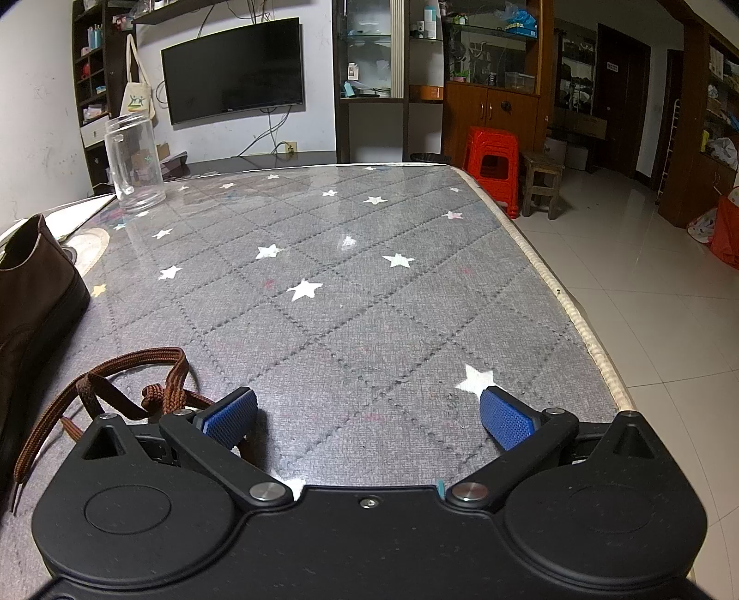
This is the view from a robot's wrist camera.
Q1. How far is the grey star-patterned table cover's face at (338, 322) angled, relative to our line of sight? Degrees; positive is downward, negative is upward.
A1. -50

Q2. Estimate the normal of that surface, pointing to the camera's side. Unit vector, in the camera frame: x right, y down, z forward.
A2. (0.00, -0.81, -0.59)

